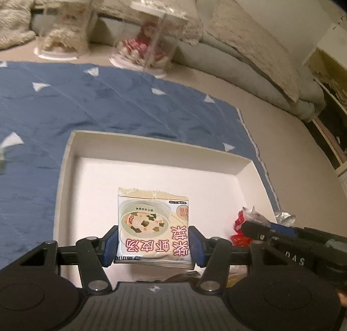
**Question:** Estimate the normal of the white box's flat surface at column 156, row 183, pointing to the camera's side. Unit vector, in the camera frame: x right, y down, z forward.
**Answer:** x=0.41, y=-0.59, z=-0.69

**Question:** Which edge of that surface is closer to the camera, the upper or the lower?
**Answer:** Lower.

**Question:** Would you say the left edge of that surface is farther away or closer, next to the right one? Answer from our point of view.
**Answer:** Closer.

